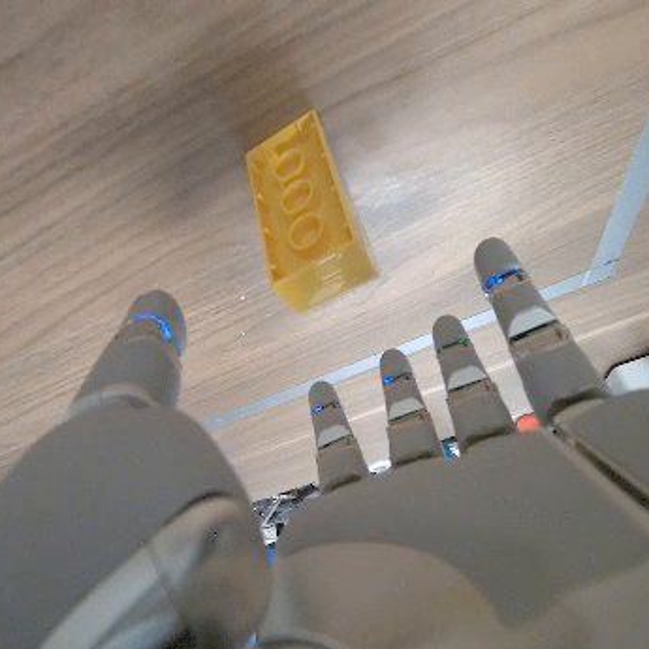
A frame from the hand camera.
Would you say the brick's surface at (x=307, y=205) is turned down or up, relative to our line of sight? up
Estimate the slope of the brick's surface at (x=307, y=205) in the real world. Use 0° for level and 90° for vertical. 89 deg
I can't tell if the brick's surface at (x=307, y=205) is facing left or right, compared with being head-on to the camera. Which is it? left
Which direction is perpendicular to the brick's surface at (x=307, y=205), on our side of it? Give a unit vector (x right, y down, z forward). x=-0.39, y=-0.41, z=-0.82
